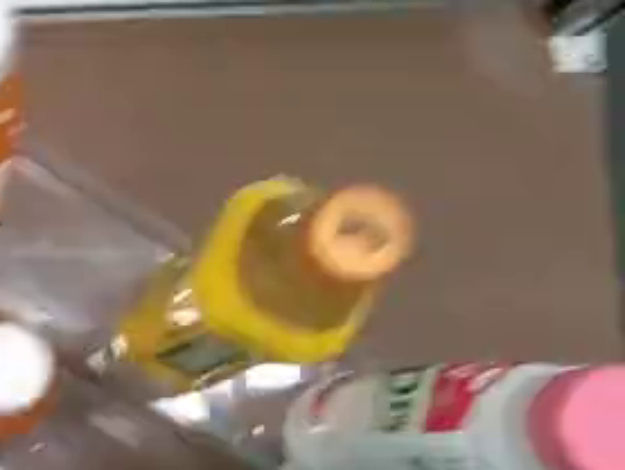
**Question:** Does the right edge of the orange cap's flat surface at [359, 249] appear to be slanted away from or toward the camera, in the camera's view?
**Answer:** Away from the camera

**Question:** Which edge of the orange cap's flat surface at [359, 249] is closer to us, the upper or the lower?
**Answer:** The lower edge

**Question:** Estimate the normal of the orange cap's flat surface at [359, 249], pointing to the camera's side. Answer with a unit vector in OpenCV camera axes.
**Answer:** (0.36, -0.21, -0.91)

